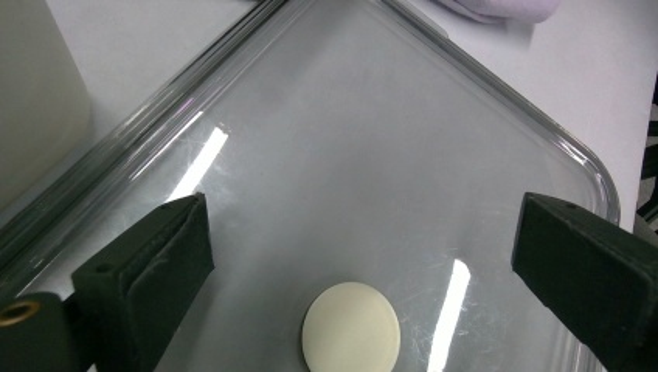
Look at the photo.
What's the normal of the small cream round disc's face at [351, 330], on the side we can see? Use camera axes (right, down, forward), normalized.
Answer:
x=0.33, y=-0.31, z=-0.89
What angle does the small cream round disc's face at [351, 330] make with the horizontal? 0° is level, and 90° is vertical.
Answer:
1°.
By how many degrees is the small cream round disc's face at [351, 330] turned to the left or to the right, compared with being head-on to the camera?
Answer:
23° right.
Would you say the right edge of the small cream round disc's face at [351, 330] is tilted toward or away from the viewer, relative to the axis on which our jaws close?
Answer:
Away.
